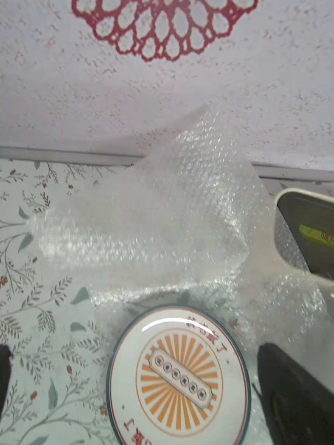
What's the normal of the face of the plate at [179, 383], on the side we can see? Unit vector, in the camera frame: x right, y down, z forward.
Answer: [0.10, -0.36, -0.93]
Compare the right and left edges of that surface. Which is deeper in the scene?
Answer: right
